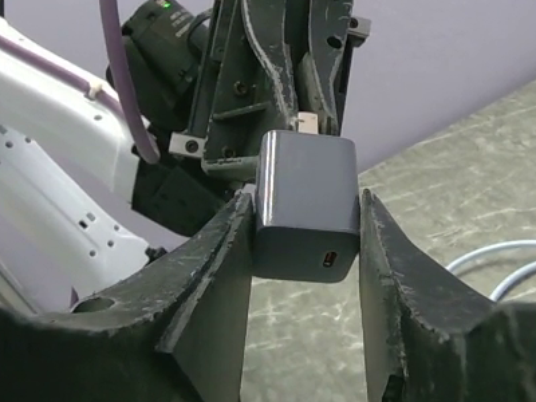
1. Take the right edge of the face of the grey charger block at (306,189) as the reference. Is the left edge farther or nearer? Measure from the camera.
nearer
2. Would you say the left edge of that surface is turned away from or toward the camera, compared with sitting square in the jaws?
toward
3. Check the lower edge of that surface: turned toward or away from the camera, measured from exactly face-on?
toward
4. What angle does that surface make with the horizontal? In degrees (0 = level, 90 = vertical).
40°
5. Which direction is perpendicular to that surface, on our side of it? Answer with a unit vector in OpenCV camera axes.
[0.10, -0.59, -0.80]
